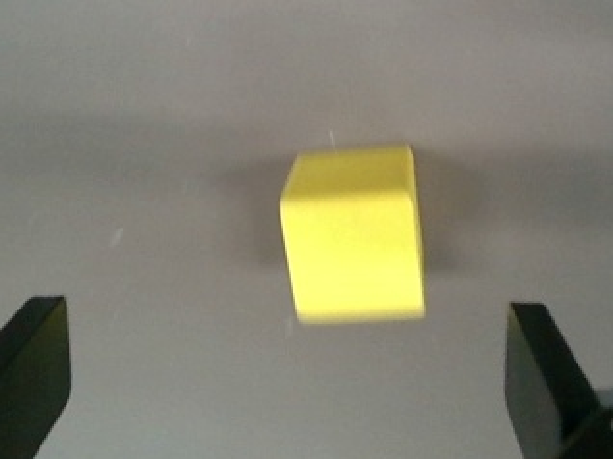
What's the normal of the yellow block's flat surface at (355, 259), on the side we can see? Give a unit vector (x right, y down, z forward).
(-0.12, 0.45, -0.88)
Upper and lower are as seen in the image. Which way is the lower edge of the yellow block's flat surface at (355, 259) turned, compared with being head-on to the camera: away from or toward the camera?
Away
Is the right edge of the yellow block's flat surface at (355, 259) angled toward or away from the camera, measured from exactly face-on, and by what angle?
4 deg toward
